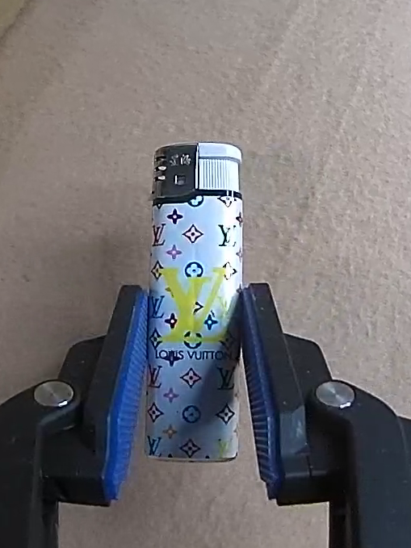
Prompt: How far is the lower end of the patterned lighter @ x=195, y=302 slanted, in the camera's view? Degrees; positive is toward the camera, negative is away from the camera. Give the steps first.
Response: Ends: lower x=185, y=460; upper x=204, y=142
Axis, upper to lower (right, down, forward): (-0.05, 1.00, -0.06)
Result: 0

